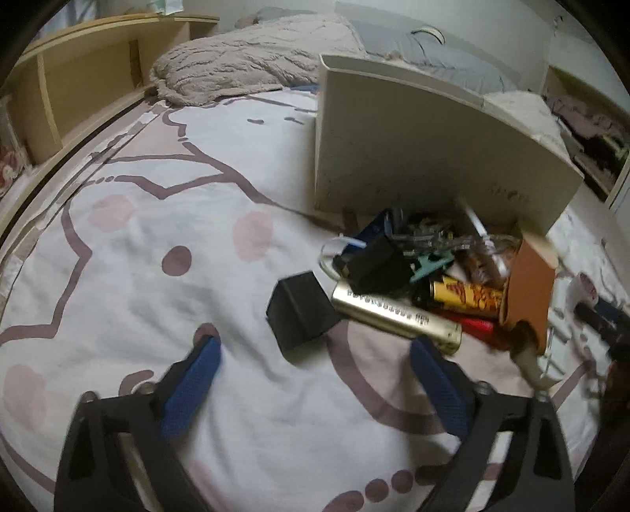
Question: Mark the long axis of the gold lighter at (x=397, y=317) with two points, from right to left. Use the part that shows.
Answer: (x=462, y=337) and (x=331, y=296)

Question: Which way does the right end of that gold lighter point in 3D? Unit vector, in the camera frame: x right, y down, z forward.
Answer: x=0.94, y=0.30, z=-0.18

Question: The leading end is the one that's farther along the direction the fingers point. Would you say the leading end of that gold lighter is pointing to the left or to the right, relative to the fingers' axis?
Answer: Left

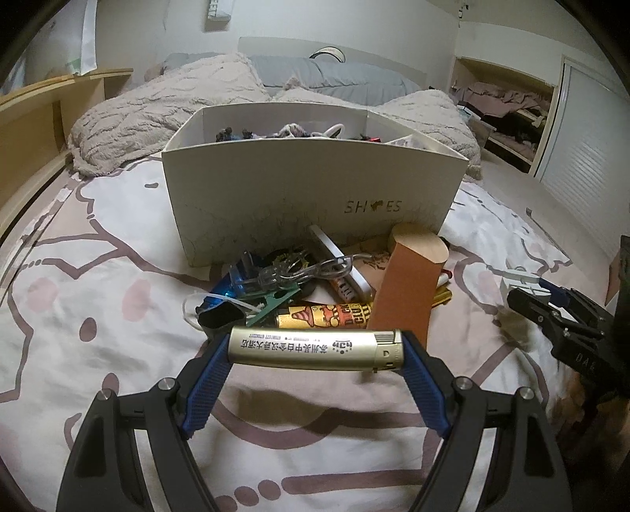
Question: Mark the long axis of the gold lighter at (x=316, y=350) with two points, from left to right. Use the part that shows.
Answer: (x=228, y=342) and (x=403, y=352)

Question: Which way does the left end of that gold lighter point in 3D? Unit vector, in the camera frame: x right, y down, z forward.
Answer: x=-1.00, y=-0.04, z=0.06

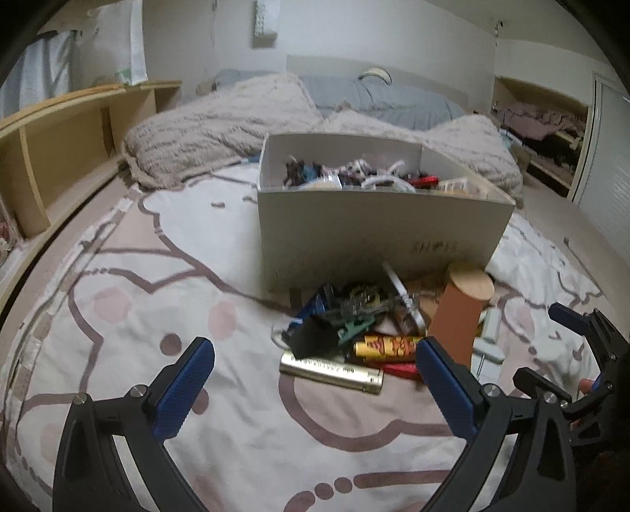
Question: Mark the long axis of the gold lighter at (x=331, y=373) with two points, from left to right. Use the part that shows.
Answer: (x=279, y=363) and (x=383, y=381)

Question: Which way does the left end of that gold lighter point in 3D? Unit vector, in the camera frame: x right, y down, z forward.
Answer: x=-0.98, y=-0.16, z=0.14

